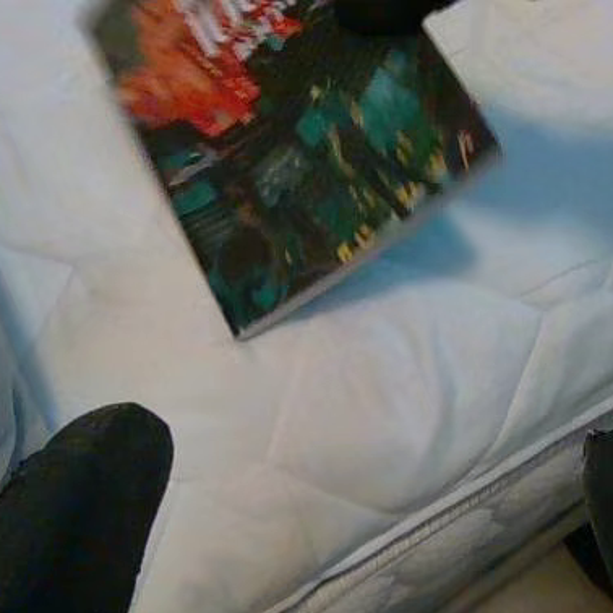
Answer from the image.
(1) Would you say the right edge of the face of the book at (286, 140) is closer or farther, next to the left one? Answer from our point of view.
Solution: Closer
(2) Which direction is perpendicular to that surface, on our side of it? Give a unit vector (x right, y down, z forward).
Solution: [-0.52, 0.05, -0.85]
